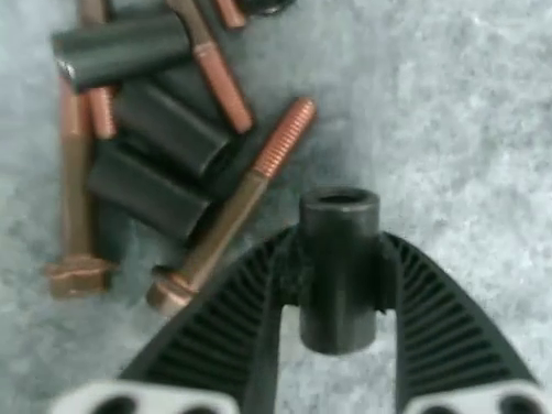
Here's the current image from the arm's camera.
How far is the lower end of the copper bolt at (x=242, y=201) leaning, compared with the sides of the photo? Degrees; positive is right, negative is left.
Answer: -34
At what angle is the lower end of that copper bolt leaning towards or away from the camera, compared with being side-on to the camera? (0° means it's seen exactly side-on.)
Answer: Away from the camera by 2 degrees.
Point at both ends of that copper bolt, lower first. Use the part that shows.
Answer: (x=165, y=315) and (x=310, y=99)
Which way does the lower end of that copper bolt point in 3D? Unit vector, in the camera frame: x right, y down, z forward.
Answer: x=-0.54, y=0.84, z=0.02
